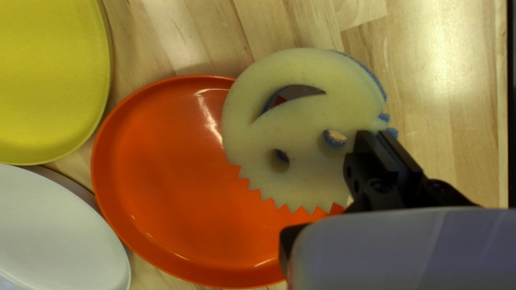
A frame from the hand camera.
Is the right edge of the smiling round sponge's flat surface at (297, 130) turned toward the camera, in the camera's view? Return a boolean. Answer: true
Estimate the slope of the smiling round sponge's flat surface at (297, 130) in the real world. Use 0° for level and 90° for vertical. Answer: 11 deg
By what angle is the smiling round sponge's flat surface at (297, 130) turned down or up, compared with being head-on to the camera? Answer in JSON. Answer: {"direction": "down", "degrees": 23}
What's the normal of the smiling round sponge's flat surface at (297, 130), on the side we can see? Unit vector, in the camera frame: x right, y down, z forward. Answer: x=-0.29, y=0.43, z=-0.86
